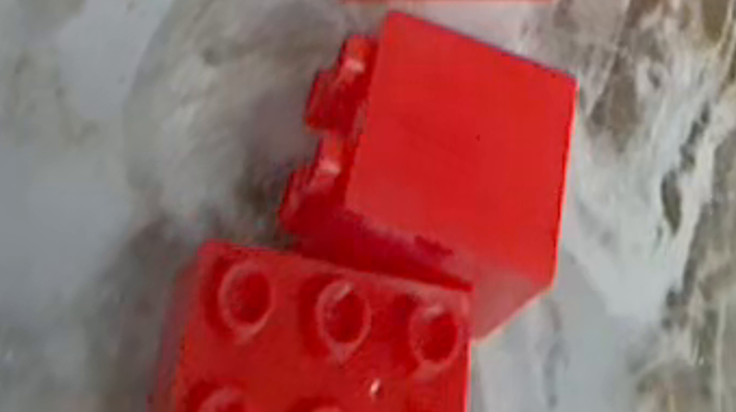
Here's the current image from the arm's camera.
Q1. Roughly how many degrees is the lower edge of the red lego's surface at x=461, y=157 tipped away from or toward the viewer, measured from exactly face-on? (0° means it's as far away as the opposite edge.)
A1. 19 degrees toward.

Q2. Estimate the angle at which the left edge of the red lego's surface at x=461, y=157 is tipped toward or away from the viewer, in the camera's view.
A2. 23 degrees toward.

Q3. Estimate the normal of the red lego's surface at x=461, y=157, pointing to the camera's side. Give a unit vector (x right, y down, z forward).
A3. x=0.32, y=-0.28, z=-0.91

